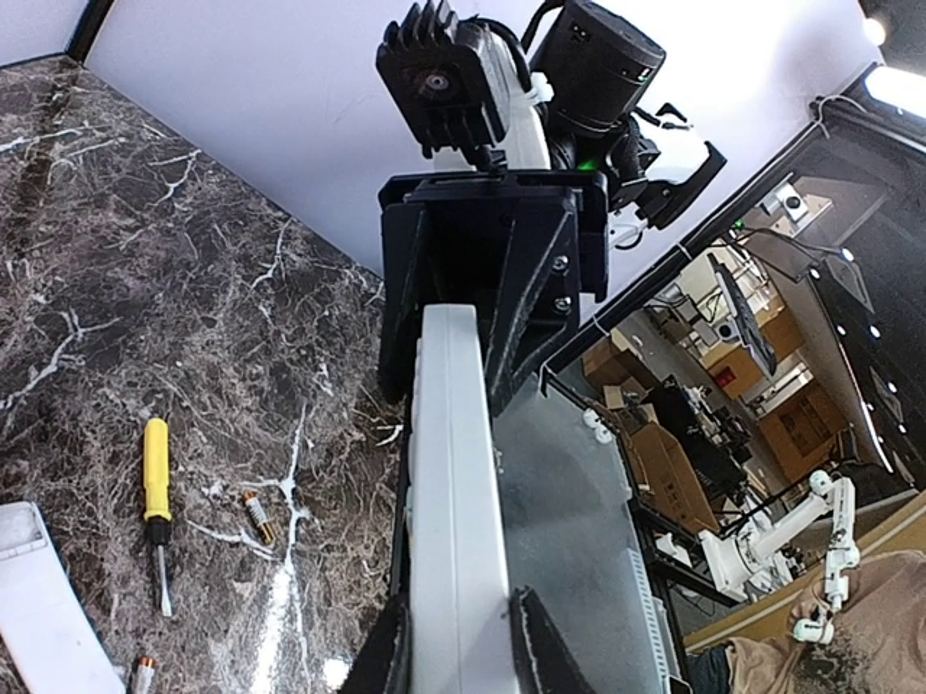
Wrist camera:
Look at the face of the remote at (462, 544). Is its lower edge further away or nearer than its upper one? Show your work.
Normal (right, down, forward): (0.04, -0.84, -0.54)
Result: Nearer.
